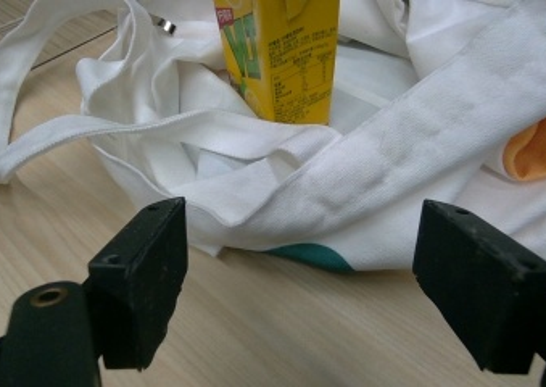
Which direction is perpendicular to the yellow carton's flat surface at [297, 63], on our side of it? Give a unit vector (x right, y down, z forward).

[0.50, 0.67, -0.54]

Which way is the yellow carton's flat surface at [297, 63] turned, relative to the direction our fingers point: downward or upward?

Downward.

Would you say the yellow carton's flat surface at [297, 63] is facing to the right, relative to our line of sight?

Yes.

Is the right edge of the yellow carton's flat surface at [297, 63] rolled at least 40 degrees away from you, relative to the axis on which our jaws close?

No.

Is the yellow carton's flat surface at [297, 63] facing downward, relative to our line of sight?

Yes.

